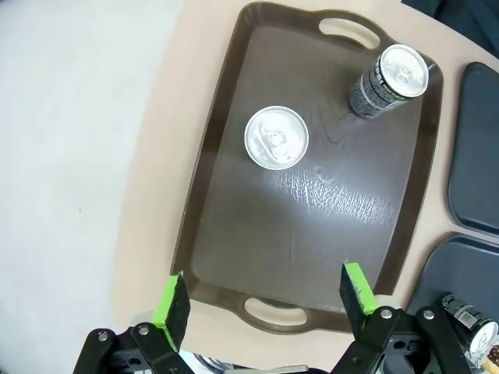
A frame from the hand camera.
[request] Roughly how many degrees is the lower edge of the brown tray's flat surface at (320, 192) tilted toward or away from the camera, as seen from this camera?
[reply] 5° away from the camera
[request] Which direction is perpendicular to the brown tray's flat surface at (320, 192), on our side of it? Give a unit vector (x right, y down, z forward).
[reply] (-0.04, 0.07, -1.00)
